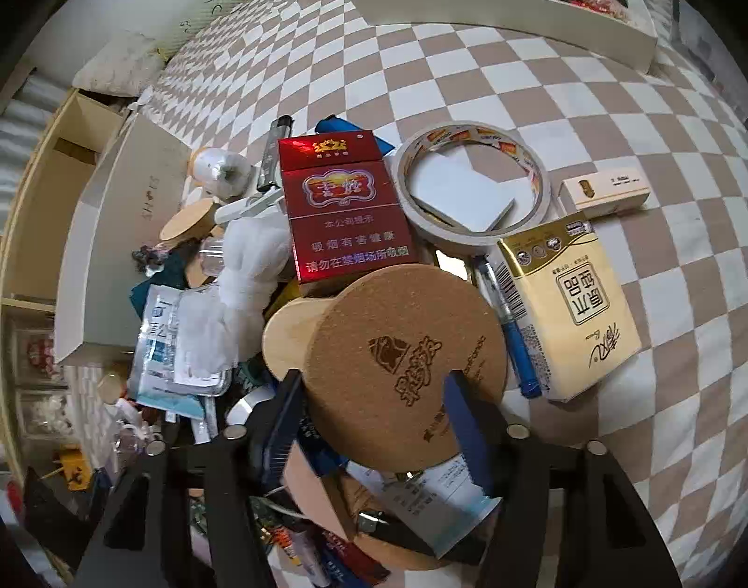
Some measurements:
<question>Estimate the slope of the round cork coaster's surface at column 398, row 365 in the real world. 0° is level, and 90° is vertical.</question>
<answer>33°.</answer>
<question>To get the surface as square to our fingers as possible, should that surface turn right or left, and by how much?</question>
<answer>Turn it 9° left.</answer>
